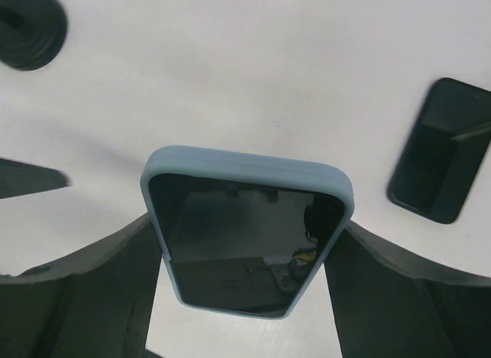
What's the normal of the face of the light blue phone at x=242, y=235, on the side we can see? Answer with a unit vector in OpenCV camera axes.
[-0.10, 0.71, -0.70]
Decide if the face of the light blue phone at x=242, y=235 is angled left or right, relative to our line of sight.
Left.
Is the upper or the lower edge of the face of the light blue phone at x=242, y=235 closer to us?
Upper.
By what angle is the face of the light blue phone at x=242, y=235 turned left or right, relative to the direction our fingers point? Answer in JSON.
{"direction": "left", "degrees": 6}
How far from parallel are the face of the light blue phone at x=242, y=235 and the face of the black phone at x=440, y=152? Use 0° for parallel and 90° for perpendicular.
50 deg.
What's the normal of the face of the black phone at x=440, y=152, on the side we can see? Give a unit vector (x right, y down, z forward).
[-0.17, -0.08, -0.98]
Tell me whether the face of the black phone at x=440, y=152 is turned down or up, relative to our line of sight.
Up.
